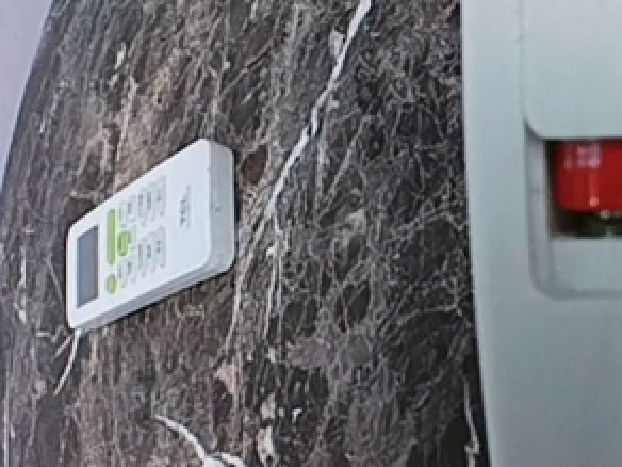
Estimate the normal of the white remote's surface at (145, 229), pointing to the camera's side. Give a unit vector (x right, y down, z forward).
[-0.72, -0.15, -0.68]
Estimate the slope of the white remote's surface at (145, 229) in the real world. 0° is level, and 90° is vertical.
1°.
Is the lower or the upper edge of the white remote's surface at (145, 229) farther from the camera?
Upper.
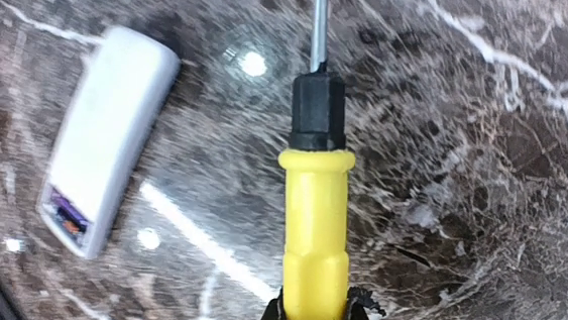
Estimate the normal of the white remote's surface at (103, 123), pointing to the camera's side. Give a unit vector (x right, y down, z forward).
[-0.25, -0.04, -0.97]
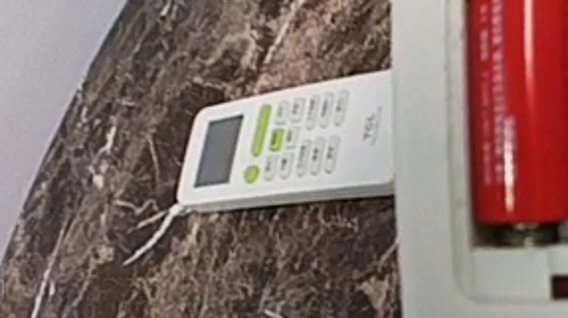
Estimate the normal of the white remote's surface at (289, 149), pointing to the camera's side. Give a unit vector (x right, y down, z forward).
[-0.63, -0.37, -0.68]
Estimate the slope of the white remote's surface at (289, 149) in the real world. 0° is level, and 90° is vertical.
1°.
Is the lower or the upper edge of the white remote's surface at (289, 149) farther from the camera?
Upper.
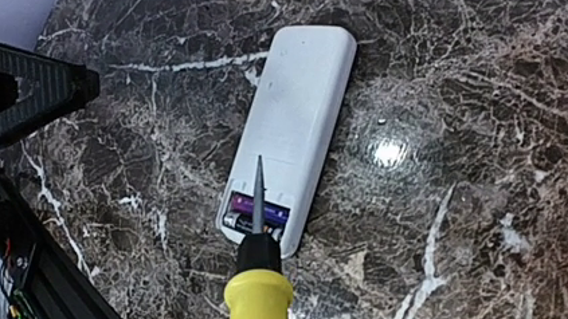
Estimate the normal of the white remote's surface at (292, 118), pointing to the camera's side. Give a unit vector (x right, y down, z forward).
[-0.58, -0.23, -0.78]
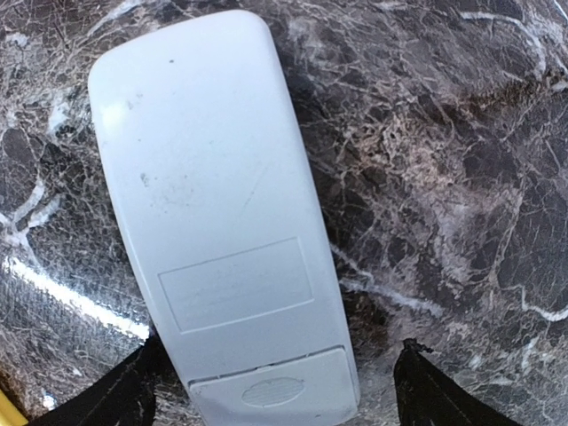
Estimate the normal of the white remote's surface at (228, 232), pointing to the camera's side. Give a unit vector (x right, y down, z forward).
[0.10, 0.10, -0.99]
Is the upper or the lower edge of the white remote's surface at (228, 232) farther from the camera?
Lower.
